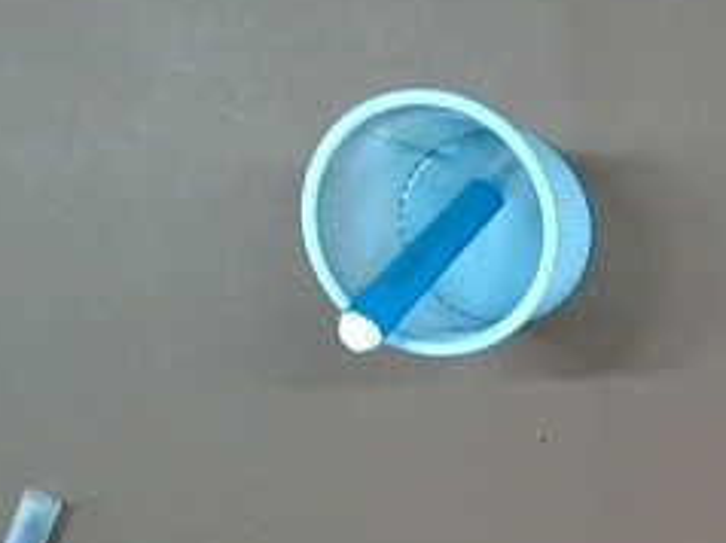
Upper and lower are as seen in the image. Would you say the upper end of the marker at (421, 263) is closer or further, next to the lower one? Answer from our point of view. further
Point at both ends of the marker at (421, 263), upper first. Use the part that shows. (494, 183) and (348, 344)
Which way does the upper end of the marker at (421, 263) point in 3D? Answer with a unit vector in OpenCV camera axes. (0.50, -0.54, 0.68)
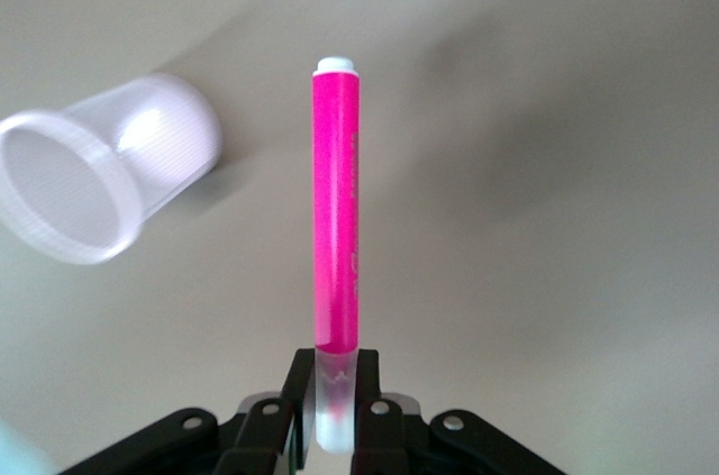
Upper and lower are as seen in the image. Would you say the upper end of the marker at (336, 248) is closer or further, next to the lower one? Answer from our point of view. closer
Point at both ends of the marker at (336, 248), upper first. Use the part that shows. (339, 57) and (333, 452)
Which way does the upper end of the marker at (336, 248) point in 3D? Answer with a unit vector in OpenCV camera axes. (0.02, -0.98, -0.20)
